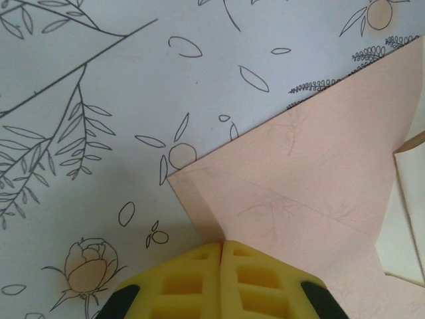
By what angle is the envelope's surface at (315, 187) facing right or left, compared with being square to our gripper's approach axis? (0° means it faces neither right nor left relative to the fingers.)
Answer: Right by 16 degrees.
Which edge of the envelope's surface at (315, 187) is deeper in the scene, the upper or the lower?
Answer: Lower.
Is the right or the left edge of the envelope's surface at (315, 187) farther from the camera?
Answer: Right.
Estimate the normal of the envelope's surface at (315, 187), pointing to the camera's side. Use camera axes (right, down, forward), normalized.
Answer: x=0.25, y=0.17, z=-0.95
